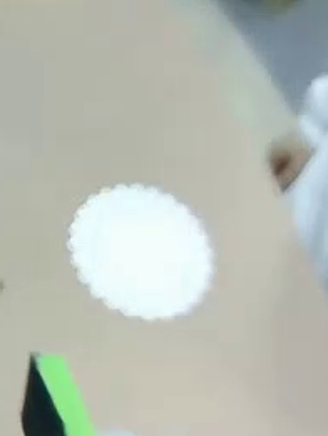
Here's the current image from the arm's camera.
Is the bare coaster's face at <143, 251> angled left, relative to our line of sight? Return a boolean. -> false
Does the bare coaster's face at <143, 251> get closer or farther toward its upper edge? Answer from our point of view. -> farther
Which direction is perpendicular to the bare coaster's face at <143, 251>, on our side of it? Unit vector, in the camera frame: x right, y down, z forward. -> (0.33, -0.57, -0.76)
